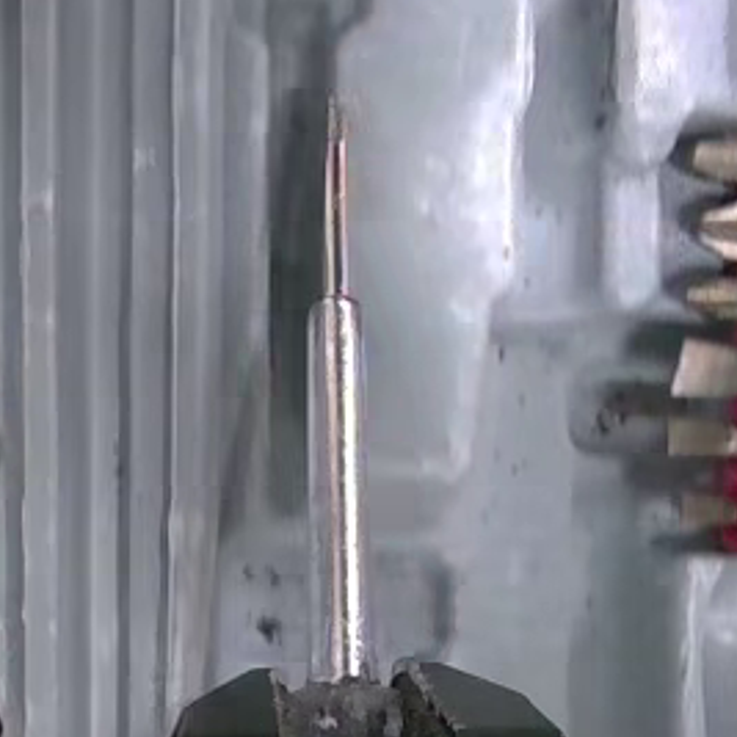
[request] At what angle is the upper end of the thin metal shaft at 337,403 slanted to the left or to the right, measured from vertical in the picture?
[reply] Left by 1°
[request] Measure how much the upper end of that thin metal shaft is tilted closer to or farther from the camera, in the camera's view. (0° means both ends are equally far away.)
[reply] Farther by 21°
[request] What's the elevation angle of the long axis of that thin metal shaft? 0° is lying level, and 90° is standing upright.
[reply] 10°
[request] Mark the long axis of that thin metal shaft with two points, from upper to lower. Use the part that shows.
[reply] 332,100 and 340,680
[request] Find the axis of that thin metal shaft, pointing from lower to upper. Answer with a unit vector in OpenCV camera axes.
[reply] [-0.03, -0.93, 0.36]
